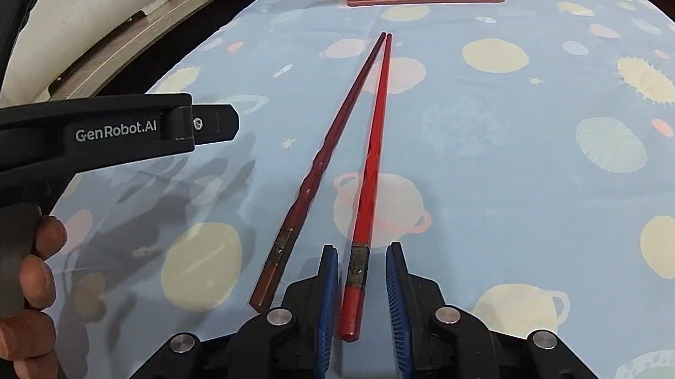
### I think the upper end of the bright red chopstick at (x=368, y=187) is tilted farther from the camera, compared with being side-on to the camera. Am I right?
yep

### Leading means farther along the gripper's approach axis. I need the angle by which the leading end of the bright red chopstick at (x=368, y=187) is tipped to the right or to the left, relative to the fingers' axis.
9° to the right

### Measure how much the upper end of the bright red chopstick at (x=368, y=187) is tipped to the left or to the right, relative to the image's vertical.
8° to the right

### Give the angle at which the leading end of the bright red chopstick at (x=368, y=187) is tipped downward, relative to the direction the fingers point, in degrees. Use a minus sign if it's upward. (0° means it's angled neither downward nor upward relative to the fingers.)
-35

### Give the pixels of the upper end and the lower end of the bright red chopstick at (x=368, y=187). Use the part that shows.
(x=389, y=33) and (x=346, y=341)

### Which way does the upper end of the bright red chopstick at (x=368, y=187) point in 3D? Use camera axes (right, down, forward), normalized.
(0.17, -0.78, 0.60)

